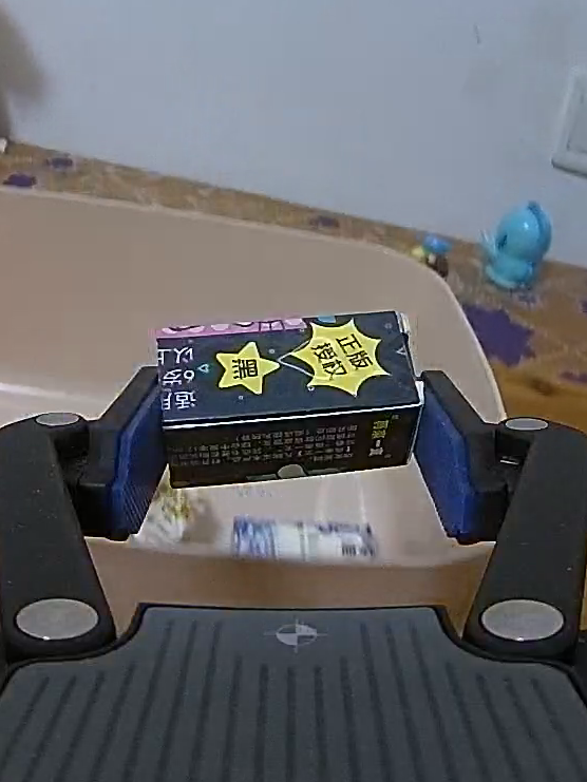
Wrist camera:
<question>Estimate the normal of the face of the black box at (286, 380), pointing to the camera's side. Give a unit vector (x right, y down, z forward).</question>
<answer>[0.03, -0.54, -0.84]</answer>
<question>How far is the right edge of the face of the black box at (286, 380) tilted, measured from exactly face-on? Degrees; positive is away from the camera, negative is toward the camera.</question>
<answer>2</answer>
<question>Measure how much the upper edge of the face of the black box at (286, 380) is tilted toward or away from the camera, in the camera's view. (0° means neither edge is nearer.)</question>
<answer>33° away</answer>
